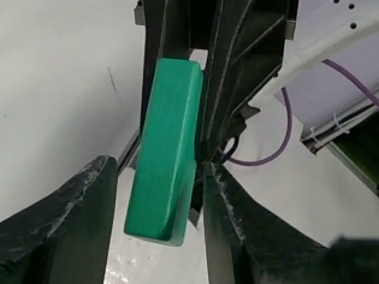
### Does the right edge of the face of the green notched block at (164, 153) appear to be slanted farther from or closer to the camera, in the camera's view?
Closer.

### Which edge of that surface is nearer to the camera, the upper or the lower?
Lower.

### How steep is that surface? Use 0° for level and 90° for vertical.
49°.

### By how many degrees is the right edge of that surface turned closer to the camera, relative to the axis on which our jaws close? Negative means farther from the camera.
8

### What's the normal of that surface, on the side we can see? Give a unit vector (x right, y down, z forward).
x=-0.12, y=-0.31, z=-0.94

